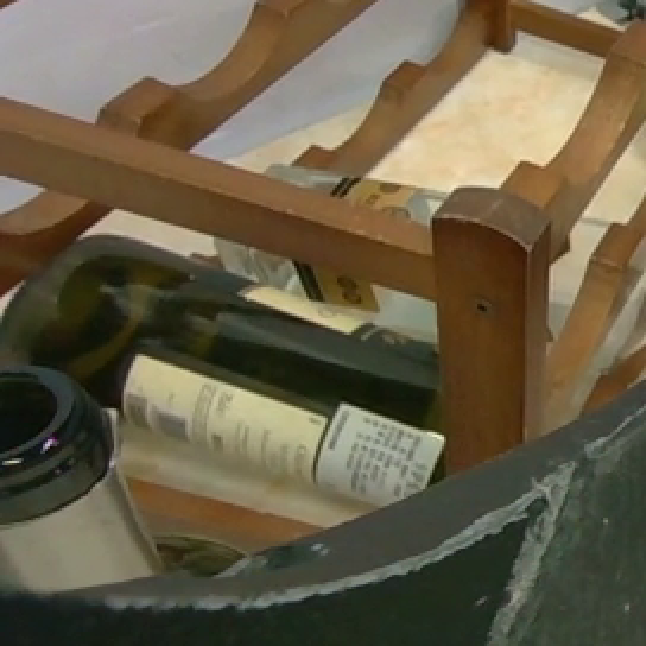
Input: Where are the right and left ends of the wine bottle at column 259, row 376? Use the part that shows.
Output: column 449, row 456 and column 27, row 282
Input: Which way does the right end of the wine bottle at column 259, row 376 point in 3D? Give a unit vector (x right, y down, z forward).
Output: [0.82, 0.43, -0.39]
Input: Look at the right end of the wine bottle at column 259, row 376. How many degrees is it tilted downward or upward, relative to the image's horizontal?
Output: Down by 22 degrees
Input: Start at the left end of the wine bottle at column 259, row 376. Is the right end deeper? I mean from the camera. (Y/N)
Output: N
